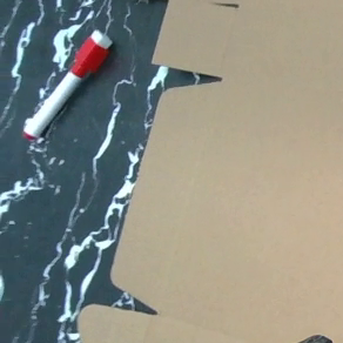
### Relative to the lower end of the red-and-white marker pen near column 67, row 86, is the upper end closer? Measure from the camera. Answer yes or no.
yes

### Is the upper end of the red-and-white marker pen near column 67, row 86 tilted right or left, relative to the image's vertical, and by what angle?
right by 38°

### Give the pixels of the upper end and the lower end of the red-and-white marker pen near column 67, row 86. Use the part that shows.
column 106, row 35 and column 27, row 138

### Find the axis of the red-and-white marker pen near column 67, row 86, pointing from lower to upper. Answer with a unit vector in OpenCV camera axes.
x=0.55, y=-0.75, z=-0.36

